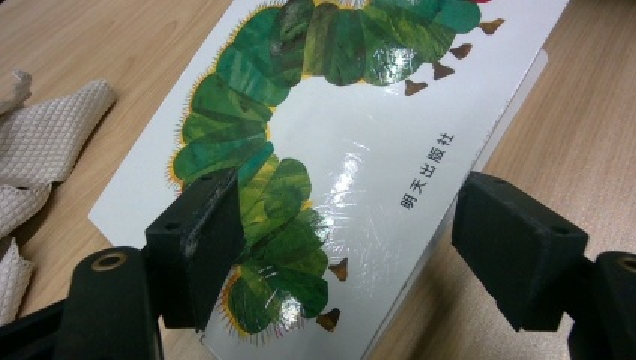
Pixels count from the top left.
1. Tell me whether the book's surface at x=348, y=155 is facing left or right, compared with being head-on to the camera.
left
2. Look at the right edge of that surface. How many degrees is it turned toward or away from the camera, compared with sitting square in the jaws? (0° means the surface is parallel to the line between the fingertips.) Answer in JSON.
{"direction": "toward", "degrees": 16}
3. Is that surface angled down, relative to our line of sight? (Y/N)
N
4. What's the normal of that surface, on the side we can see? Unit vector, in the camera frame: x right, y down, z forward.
[-0.27, -0.29, -0.92]
